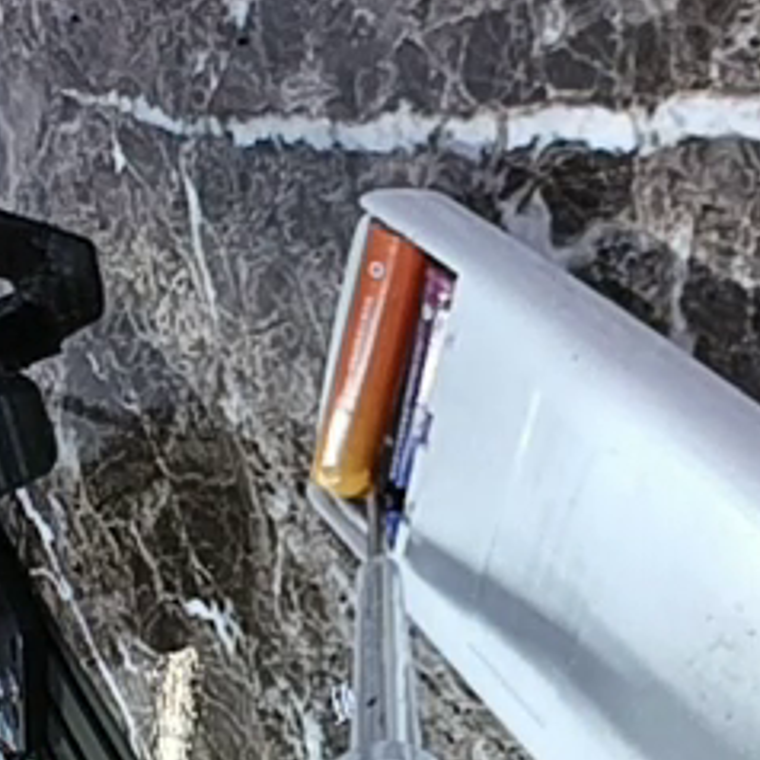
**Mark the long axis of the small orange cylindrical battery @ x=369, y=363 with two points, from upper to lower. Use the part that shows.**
x=403, y=231 and x=336, y=496

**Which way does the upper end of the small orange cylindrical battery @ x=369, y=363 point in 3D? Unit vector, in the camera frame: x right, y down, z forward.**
[0.23, -0.87, -0.43]

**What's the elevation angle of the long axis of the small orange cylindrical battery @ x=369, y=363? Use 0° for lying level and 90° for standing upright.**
1 degree

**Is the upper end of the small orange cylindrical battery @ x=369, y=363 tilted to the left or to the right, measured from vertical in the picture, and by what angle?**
14 degrees right

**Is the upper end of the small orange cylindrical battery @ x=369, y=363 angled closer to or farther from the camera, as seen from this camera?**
Closer

